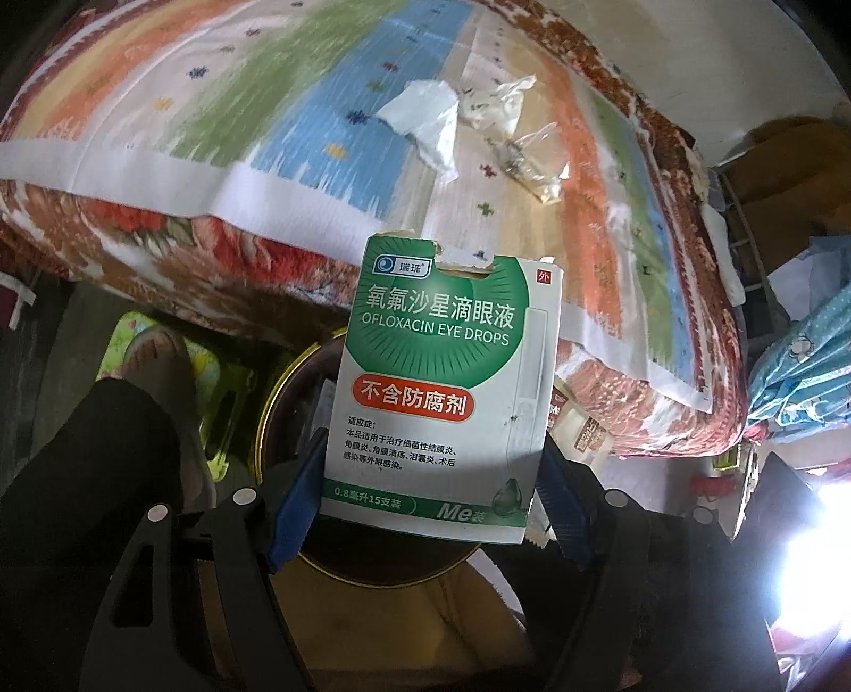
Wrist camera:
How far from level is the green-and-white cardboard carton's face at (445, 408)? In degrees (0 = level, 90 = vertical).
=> 29°
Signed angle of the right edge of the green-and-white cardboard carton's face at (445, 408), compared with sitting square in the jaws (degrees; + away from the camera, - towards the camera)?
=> -2
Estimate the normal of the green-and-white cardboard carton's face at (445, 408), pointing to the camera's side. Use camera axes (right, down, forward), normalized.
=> (-0.04, -0.15, -0.99)
